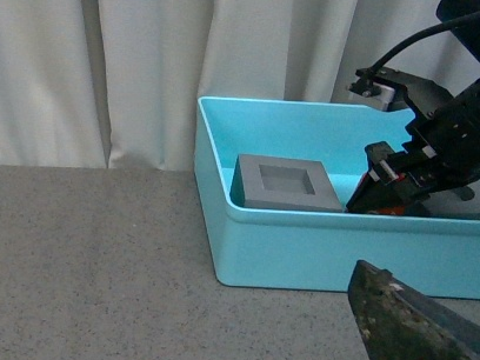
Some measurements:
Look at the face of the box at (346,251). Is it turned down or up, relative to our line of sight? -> down
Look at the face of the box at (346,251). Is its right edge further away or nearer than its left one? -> further away
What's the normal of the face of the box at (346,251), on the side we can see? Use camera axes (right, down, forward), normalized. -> (0.14, 0.64, -0.75)
